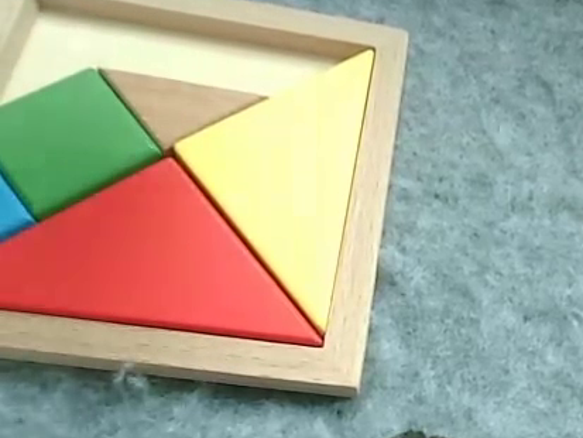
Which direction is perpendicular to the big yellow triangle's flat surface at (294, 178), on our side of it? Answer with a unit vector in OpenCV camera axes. [-0.06, -0.53, -0.85]
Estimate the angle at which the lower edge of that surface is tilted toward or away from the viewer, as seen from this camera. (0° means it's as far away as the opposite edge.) 35 degrees toward.
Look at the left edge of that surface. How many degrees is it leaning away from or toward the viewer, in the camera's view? 3 degrees away.
